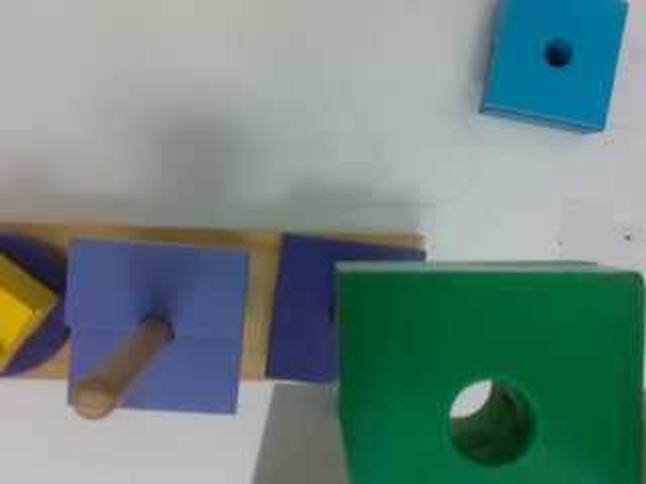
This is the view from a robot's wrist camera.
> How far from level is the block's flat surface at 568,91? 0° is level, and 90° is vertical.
3 degrees
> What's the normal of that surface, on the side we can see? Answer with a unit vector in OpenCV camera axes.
x=0.04, y=0.09, z=-0.99
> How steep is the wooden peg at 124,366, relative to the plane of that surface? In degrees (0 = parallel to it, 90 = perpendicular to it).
89 degrees
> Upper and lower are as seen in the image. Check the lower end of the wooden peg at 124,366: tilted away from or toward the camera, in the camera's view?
toward
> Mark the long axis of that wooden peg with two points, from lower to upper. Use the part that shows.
80,415 and 165,321
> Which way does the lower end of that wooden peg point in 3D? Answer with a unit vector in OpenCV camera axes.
x=0.05, y=0.09, z=-0.99
